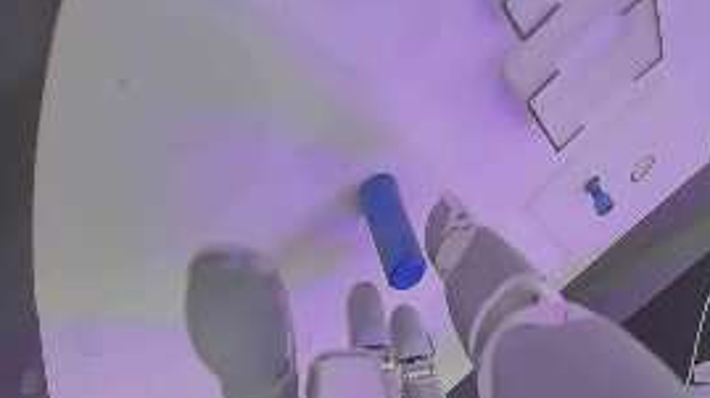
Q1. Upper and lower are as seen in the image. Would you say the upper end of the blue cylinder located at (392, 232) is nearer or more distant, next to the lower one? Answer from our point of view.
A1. more distant

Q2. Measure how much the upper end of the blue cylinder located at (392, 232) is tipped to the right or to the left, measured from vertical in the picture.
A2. left by 19°

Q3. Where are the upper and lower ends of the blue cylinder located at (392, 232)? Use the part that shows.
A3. (373, 176) and (411, 286)

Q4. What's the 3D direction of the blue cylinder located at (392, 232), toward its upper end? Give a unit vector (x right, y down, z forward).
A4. (-0.24, -0.64, 0.73)

